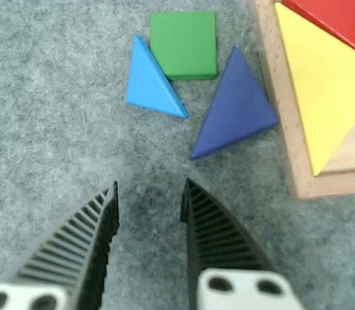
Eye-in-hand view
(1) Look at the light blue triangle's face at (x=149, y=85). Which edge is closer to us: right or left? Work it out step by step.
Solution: Normal (right, down, forward): (-0.23, 0.19, -0.96)
Result: Right
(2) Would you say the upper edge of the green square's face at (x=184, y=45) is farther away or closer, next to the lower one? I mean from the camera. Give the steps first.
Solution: Normal (right, down, forward): (0.05, -0.13, -0.99)
Result: Farther away
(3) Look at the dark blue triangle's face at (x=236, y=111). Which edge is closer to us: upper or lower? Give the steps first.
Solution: Normal (right, down, forward): (0.01, -0.23, -0.97)
Result: Lower
